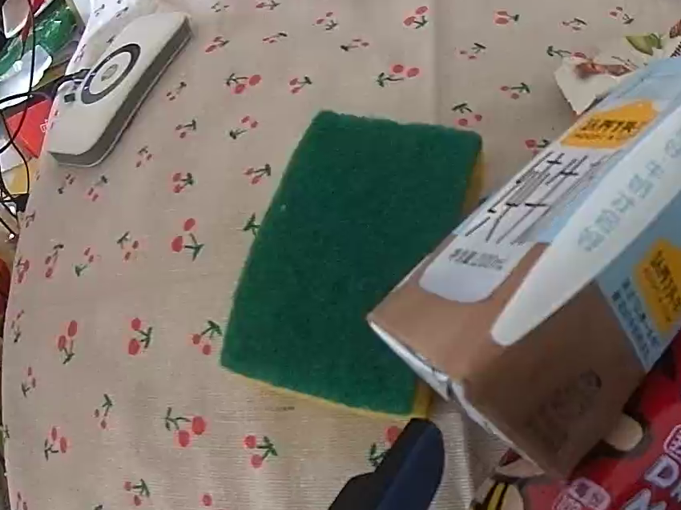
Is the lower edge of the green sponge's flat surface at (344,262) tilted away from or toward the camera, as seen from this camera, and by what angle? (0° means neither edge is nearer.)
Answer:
24° toward
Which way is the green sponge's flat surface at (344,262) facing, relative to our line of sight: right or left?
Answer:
Left
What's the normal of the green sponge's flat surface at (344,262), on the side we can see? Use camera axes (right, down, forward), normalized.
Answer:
x=-0.26, y=-0.41, z=-0.87
